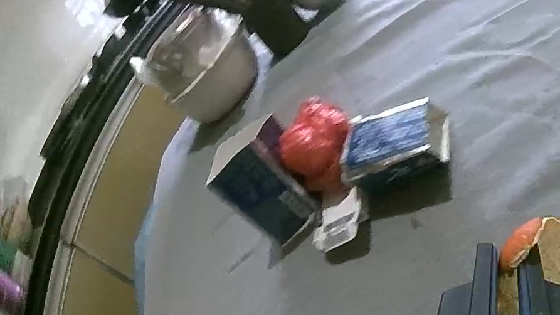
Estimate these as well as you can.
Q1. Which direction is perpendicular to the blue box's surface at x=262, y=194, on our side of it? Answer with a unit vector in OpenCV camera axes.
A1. x=0.08, y=0.51, z=-0.86

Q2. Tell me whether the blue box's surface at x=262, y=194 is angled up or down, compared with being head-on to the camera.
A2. down

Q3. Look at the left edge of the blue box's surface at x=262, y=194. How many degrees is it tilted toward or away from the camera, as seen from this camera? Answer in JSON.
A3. {"direction": "toward", "degrees": 4}

